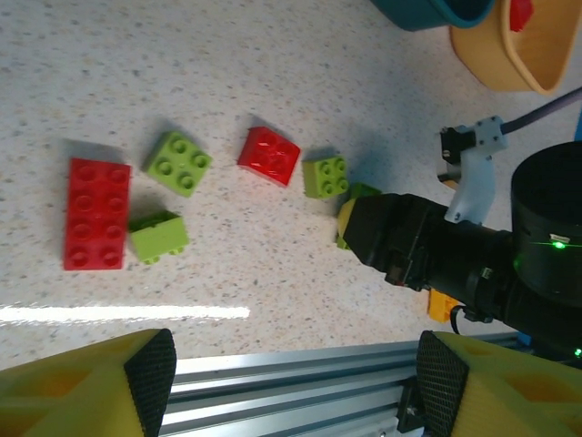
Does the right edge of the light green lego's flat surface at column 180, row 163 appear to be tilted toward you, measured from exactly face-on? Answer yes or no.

no

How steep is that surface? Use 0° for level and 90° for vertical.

2 degrees

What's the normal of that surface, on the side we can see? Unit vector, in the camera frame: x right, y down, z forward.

(0.57, 0.14, -0.81)

